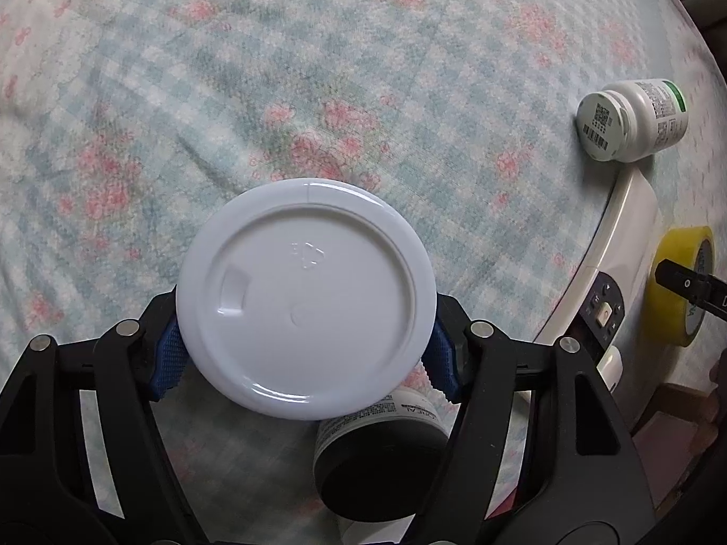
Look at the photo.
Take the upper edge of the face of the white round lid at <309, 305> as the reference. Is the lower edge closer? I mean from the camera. no
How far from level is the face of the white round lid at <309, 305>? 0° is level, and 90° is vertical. 1°
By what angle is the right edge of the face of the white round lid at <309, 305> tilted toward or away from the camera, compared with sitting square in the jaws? 0°
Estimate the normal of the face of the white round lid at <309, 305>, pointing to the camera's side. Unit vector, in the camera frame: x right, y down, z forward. [0.18, 0.11, -0.98]
